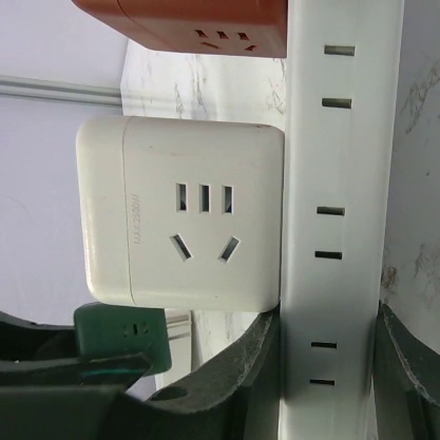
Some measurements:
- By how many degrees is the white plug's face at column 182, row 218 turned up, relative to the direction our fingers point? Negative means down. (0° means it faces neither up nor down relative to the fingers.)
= 38
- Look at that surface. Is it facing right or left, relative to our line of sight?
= Left
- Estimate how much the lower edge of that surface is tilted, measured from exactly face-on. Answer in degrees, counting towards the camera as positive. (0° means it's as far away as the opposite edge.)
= -8
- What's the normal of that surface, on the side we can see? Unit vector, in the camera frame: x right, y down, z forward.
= [-0.23, 0.13, -0.97]
